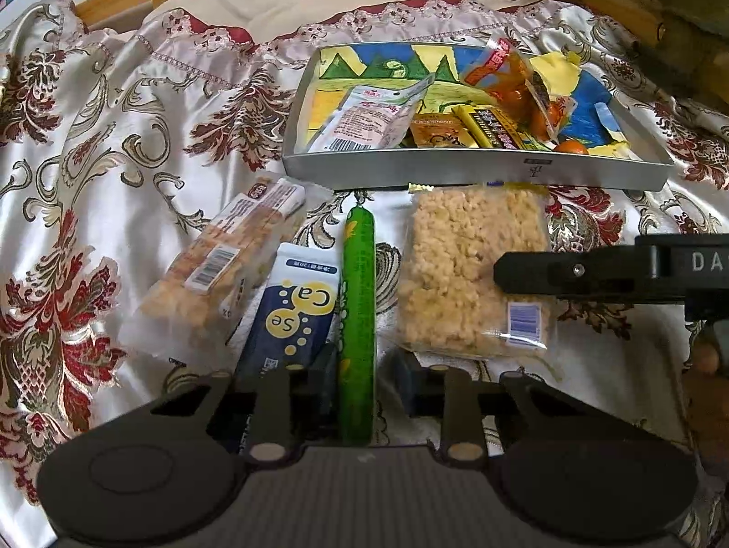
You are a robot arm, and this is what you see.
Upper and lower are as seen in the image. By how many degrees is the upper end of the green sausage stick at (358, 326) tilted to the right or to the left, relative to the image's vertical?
1° right
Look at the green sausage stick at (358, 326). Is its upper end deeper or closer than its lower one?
deeper
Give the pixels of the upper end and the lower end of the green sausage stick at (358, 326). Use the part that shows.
(361, 206) and (355, 445)
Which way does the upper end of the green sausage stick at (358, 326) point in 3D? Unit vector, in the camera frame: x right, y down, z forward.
(0.02, -0.84, 0.54)
